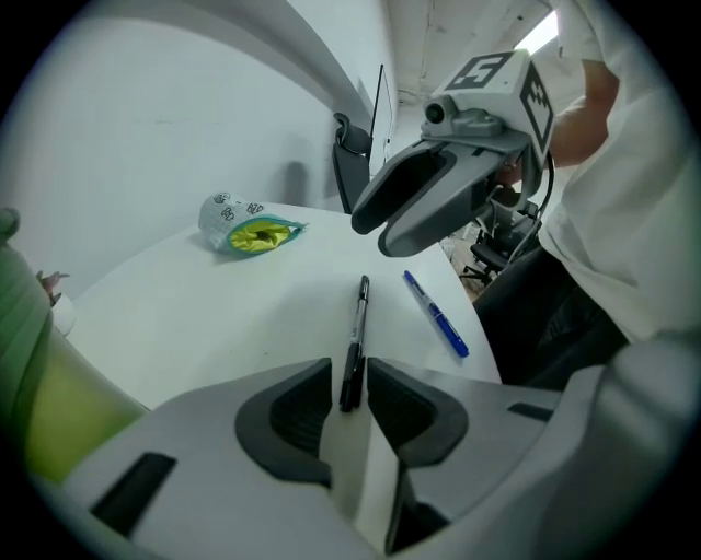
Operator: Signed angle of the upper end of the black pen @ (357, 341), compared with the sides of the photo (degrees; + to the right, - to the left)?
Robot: 7
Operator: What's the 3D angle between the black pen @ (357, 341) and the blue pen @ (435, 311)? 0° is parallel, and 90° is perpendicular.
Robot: 16°
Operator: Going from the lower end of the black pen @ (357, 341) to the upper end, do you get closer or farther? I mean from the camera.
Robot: Farther
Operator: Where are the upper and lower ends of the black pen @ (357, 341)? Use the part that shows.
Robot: (365, 276) and (347, 412)
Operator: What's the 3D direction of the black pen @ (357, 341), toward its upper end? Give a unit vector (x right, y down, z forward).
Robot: [0.14, -0.57, 0.81]
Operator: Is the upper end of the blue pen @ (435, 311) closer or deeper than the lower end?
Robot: Deeper
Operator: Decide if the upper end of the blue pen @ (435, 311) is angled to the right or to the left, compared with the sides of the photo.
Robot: Left
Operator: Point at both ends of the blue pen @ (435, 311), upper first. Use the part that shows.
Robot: (404, 271) and (466, 356)
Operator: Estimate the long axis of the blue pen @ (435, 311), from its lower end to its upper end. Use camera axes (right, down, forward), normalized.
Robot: [-0.15, -0.56, 0.82]
